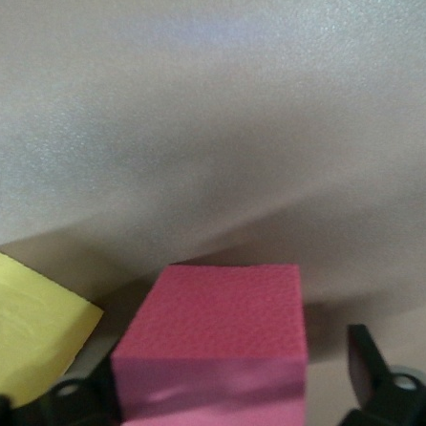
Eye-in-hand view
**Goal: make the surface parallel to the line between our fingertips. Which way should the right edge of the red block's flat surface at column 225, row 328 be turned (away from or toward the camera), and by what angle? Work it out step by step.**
Normal (right, down, forward): (-0.07, -0.94, -0.33)
Line between the fingertips: (0.99, -0.01, -0.15)
Result: 0°.

